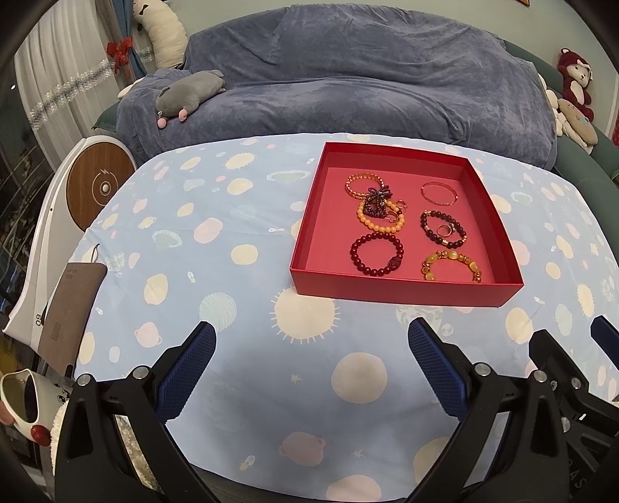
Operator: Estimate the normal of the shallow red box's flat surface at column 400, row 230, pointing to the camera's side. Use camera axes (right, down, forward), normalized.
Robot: x=-0.10, y=-0.61, z=-0.79
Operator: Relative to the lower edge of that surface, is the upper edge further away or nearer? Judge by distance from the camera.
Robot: Further away.
